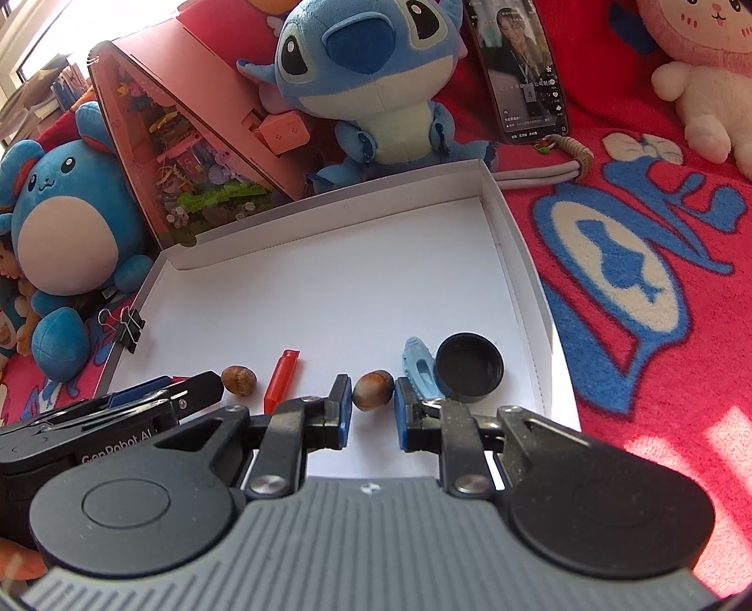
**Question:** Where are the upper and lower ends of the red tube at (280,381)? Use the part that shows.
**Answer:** (293,348) and (267,414)

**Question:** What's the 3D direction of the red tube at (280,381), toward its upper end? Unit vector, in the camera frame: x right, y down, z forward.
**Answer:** [0.25, -0.81, 0.53]

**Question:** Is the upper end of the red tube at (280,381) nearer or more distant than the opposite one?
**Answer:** more distant

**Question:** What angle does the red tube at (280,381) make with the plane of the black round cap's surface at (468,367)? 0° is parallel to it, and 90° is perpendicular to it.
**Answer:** 9°

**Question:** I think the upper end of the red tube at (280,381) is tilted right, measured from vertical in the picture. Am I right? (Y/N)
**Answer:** Y

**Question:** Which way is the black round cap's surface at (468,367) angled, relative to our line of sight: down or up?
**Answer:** up

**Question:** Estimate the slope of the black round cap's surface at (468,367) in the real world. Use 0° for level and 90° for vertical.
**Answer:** 16°

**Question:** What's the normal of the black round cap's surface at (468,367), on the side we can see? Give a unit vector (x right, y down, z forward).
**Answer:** [-0.10, -0.43, -0.90]

